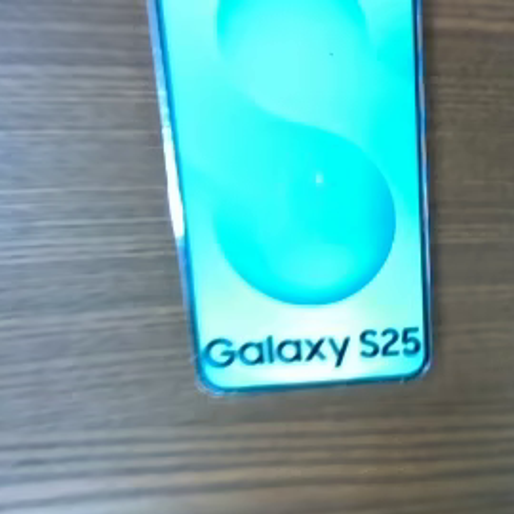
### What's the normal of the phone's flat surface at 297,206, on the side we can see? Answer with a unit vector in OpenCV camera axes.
x=-0.11, y=0.11, z=-0.99

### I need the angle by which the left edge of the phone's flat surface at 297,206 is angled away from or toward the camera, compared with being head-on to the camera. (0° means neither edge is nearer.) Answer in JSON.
{"direction": "away", "degrees": 3}

